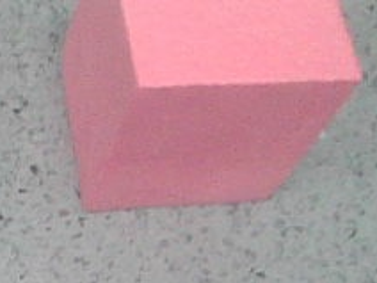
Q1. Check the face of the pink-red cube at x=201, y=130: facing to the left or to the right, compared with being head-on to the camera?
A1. right

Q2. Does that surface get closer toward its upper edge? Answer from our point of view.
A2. yes

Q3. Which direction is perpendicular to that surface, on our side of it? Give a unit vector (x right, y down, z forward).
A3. [0.20, 0.81, -0.56]

